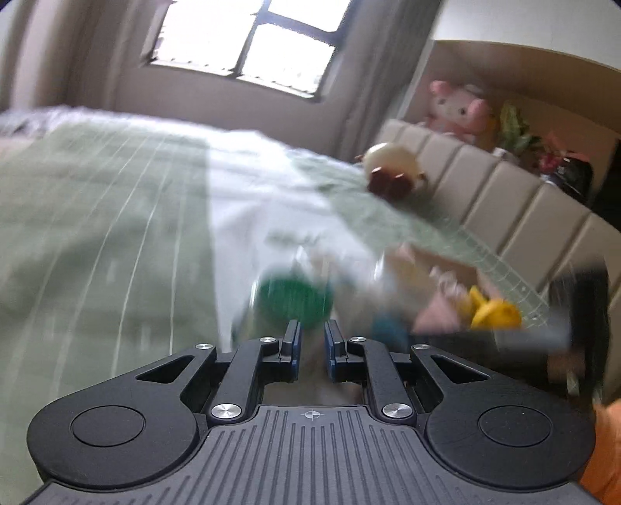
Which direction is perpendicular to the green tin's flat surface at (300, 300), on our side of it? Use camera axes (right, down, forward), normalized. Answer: [0.35, -0.76, -0.54]
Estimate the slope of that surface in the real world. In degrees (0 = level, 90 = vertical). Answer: 6 degrees
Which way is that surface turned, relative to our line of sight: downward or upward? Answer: upward
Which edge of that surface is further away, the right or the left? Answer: the right edge
